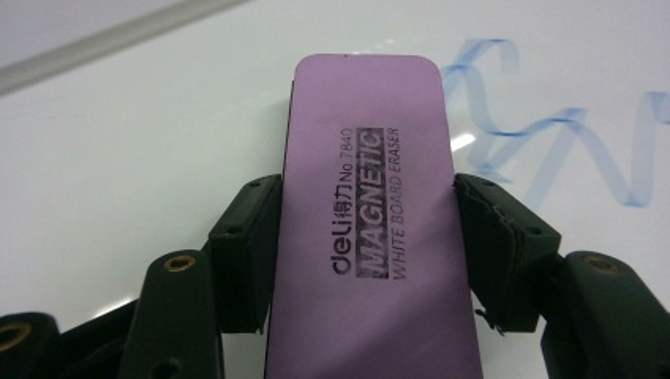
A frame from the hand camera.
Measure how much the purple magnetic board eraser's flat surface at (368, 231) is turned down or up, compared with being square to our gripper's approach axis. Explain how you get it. Normal (right, down, forward): (-0.01, -0.37, -0.93)
Fingers: (0.00, -0.30, 0.95)
Result: 39 deg up.
